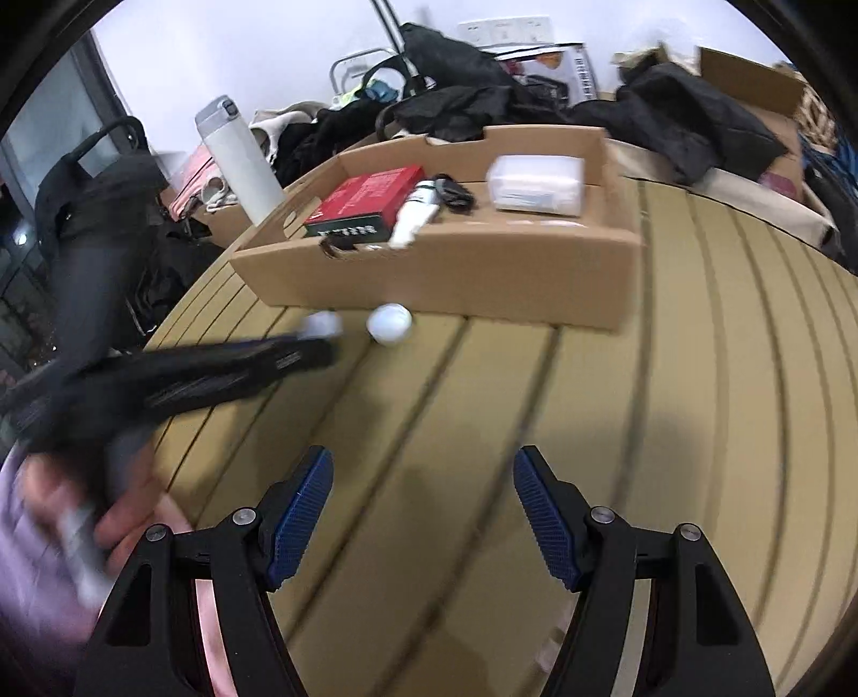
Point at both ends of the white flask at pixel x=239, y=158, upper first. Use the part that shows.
x=209, y=102 and x=272, y=214

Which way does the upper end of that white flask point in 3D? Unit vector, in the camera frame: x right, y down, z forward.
x=-0.24, y=-0.59, z=-0.77

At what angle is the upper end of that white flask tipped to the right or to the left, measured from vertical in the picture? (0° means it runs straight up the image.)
30 degrees left.

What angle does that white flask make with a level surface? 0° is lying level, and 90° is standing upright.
89 degrees.

